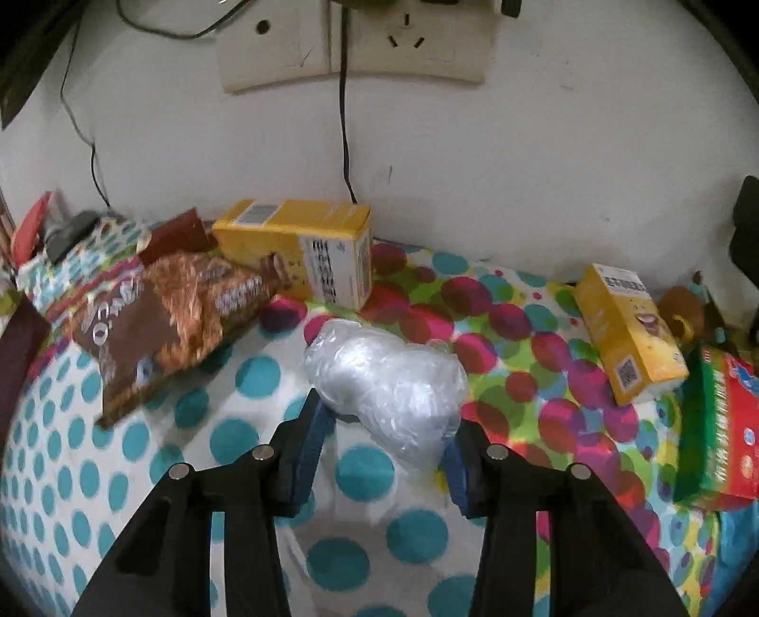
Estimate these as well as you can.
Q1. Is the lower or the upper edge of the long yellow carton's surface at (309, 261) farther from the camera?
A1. The lower edge

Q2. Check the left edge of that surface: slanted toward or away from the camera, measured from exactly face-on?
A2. Away from the camera

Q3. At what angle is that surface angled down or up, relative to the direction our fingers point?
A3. Down by 36 degrees

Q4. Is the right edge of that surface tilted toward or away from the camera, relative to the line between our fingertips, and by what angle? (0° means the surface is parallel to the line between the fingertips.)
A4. Toward the camera by 15 degrees

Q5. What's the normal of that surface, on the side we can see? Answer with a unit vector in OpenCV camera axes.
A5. [-0.27, 0.72, -0.65]

